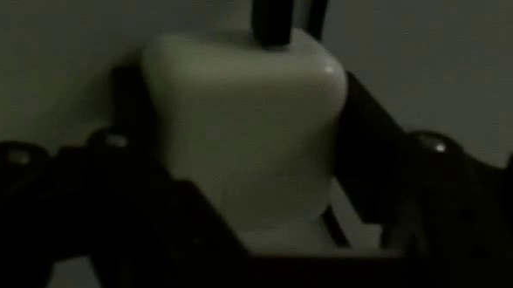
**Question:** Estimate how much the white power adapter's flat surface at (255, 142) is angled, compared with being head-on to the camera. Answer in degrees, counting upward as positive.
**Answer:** -27

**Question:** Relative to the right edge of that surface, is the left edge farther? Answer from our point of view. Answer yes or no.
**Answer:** No.

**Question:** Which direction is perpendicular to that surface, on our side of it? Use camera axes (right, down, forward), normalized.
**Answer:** (0.30, 0.44, -0.84)

